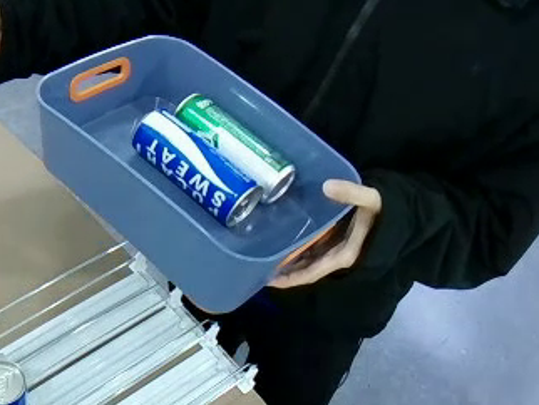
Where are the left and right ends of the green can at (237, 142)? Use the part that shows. (184, 99) and (289, 187)
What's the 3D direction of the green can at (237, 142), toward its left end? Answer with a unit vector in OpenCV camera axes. x=-0.71, y=-0.66, z=0.26
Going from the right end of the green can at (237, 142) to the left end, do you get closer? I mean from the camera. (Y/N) N
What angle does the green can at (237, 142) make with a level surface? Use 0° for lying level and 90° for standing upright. 4°
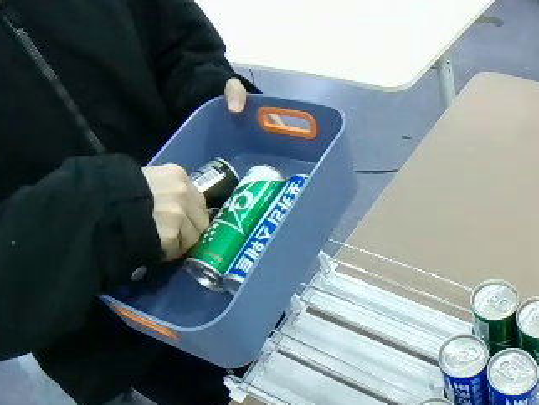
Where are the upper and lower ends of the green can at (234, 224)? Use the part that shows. (273, 167) and (196, 281)
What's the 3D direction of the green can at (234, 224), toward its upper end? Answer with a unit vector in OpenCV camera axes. x=0.49, y=-0.74, z=0.46
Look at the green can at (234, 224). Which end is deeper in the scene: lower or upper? the upper end
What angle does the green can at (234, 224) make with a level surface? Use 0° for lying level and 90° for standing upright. 2°
